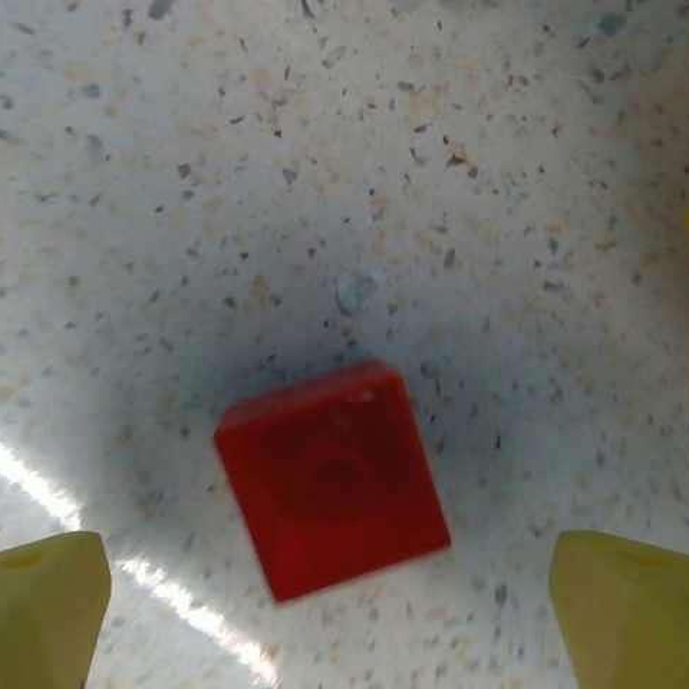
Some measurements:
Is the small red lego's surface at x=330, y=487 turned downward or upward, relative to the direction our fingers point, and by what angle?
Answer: 18 deg up.
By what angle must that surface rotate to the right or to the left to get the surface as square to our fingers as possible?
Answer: Turn it 4 deg left.
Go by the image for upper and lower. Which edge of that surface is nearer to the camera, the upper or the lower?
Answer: Upper.
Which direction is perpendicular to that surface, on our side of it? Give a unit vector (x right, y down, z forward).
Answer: (0.10, 0.14, -0.99)
